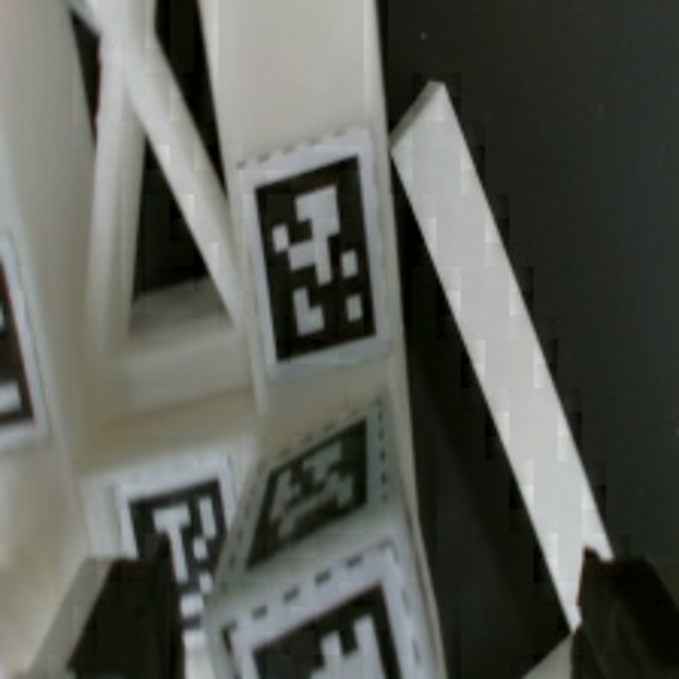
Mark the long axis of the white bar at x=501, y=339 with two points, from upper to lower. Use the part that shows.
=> x=414, y=103 and x=599, y=605
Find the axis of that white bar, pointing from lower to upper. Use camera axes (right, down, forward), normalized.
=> [-0.59, -0.77, -0.24]
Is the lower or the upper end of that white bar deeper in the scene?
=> the lower end
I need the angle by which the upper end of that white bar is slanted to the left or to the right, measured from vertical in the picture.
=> to the left by 20 degrees
